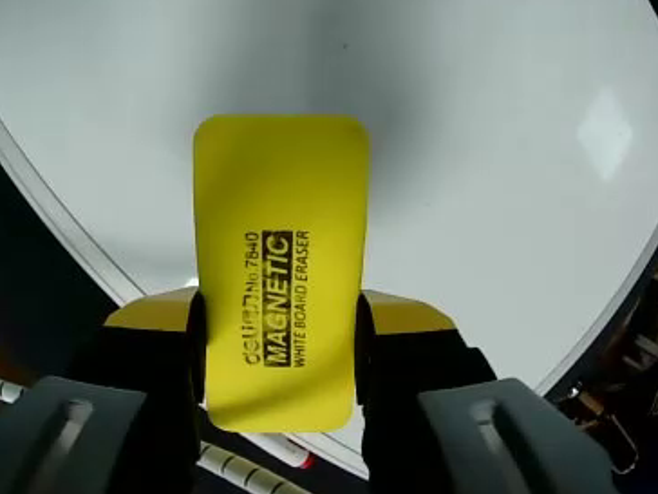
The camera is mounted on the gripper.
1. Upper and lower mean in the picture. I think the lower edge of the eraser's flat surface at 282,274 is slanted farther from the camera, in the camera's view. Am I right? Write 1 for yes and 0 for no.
1
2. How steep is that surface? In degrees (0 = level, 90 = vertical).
2°.
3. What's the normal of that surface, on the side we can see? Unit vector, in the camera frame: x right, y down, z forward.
(0.11, 0.28, -0.96)
